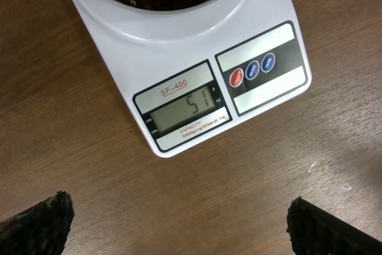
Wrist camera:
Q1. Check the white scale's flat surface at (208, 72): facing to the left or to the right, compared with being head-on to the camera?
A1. Right.

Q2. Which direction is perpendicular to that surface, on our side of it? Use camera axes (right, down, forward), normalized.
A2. (0.16, 0.28, -0.95)

